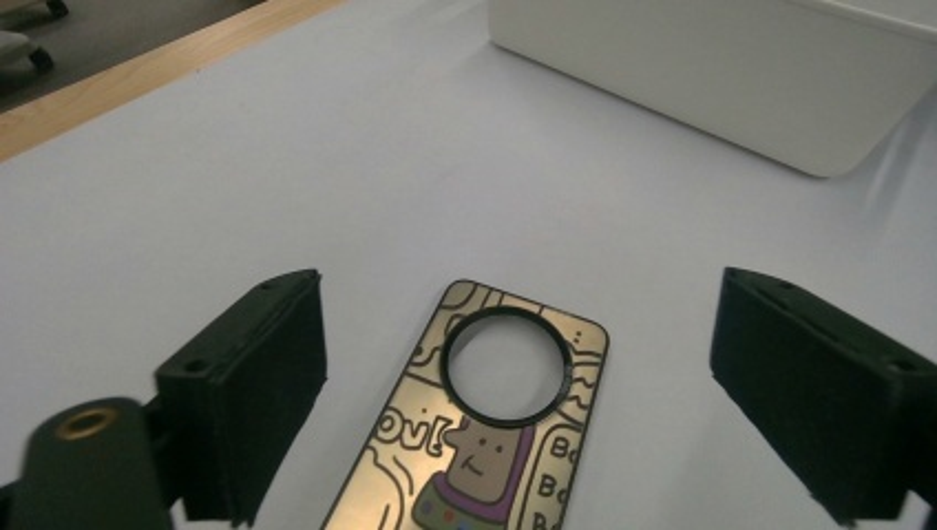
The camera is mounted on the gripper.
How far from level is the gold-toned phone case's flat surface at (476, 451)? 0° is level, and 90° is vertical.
1 deg
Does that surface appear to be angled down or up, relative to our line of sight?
Up
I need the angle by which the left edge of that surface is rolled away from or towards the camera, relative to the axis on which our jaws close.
0 deg
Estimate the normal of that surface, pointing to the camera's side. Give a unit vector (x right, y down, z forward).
[0.00, -0.60, -0.80]
